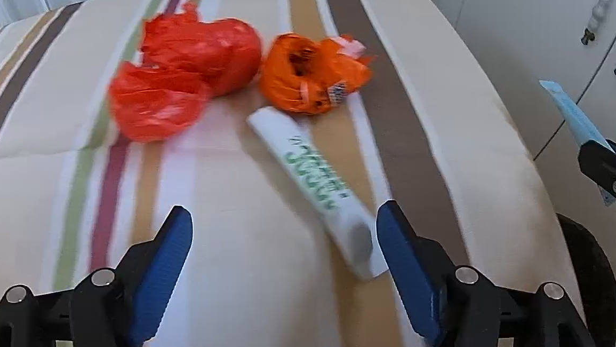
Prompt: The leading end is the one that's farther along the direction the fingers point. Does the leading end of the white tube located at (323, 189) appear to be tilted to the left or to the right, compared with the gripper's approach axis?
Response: Left

